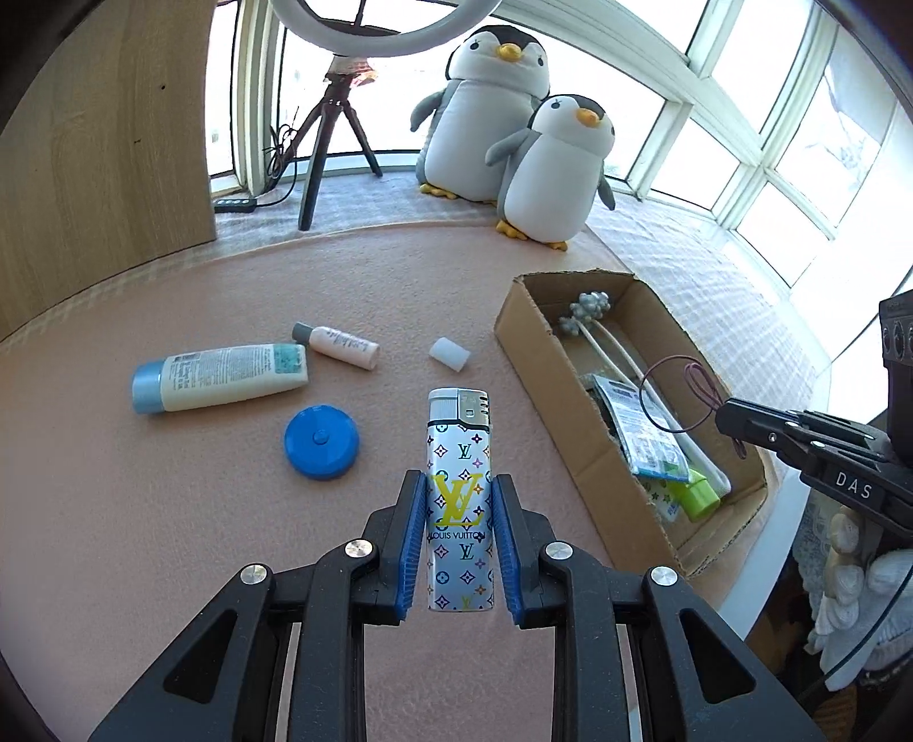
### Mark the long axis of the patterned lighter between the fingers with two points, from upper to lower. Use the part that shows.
(x=458, y=387) and (x=461, y=611)

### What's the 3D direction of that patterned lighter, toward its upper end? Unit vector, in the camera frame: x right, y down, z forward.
x=-0.01, y=-0.91, z=0.41

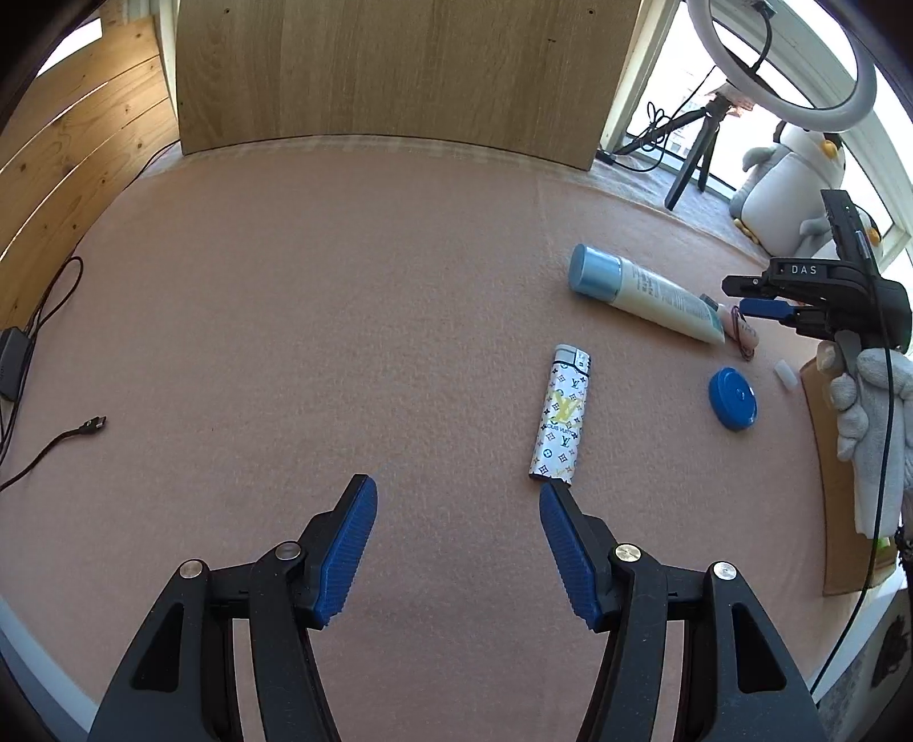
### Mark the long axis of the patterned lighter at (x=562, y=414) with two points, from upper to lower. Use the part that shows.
(x=576, y=347) and (x=546, y=481)

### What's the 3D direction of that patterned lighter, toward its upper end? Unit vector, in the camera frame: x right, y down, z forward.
x=0.33, y=-0.80, z=0.51

